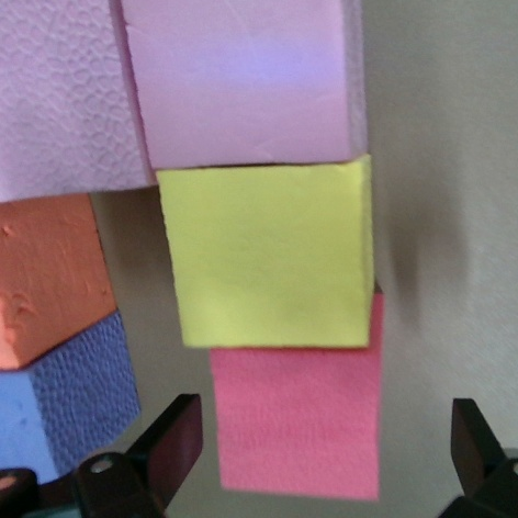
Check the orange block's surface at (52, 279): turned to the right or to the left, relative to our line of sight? to the right
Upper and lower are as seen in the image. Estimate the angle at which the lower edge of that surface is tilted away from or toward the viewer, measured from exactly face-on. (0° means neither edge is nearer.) 3° toward the viewer
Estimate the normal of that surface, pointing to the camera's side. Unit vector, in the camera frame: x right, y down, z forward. [0.95, -0.06, -0.32]
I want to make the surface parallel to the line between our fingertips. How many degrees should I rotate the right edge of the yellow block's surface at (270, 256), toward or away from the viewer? turn it 5° away from the viewer
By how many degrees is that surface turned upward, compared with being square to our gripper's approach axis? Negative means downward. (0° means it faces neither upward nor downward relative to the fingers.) -10
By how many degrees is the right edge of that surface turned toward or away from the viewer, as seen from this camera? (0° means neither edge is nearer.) 16° toward the viewer
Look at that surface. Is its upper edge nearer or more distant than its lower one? nearer
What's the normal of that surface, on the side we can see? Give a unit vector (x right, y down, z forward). [-0.30, 0.27, -0.92]
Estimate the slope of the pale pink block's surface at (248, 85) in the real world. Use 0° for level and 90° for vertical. 3°
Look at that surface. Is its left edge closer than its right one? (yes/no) no
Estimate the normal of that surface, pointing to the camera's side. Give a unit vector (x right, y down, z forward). [-0.34, 0.24, -0.91]
